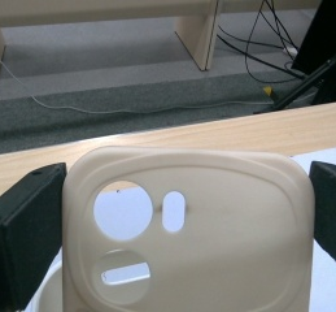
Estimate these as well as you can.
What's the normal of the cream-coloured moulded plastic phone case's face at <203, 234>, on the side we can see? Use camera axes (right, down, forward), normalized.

[0.04, 0.04, -1.00]

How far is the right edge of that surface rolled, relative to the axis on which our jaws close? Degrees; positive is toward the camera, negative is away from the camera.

-1

